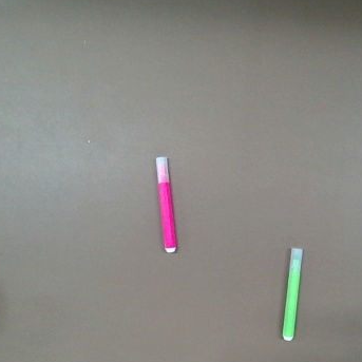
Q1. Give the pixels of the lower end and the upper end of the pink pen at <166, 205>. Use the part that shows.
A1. <171, 252> and <161, 157>

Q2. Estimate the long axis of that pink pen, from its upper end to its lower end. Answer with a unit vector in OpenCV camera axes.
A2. [0.10, 0.99, -0.10]

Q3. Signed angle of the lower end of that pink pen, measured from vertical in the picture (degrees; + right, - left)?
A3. 6

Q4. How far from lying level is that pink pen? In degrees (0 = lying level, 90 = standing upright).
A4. 2°

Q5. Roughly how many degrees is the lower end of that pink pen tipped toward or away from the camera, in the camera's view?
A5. Toward the camera by 3°

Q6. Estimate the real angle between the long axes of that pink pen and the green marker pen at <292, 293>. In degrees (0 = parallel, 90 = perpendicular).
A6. 11°

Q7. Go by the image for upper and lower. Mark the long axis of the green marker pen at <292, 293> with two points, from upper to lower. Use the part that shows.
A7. <297, 248> and <287, 340>

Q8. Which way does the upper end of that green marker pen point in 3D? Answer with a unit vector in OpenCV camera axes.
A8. [0.09, -0.99, 0.09]

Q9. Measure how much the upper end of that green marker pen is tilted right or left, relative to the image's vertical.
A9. Right by 6°

